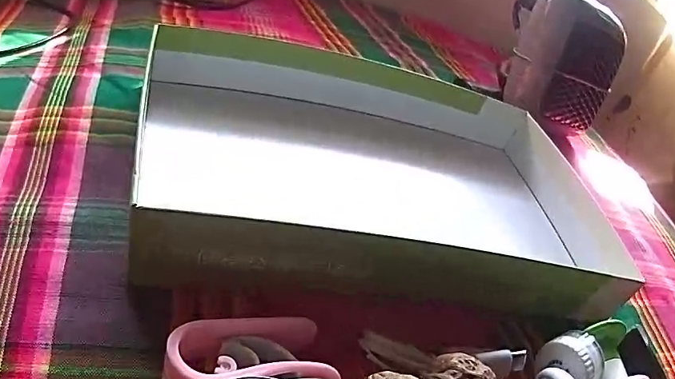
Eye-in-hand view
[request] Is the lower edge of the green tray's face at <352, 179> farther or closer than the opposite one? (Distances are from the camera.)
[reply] Closer.
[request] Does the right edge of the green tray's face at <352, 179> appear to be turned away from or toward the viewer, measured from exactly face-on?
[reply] Away.
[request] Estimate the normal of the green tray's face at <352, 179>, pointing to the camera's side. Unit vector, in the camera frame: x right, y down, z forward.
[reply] [0.34, -0.74, -0.58]
